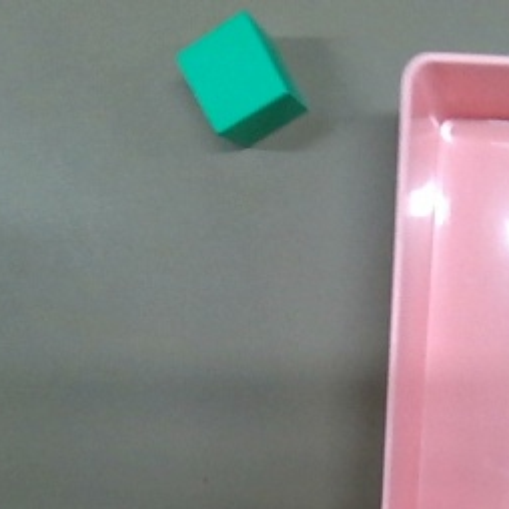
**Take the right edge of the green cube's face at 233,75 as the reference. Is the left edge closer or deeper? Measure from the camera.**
deeper

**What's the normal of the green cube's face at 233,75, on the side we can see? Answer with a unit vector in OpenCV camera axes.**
(-0.34, 0.01, -0.94)

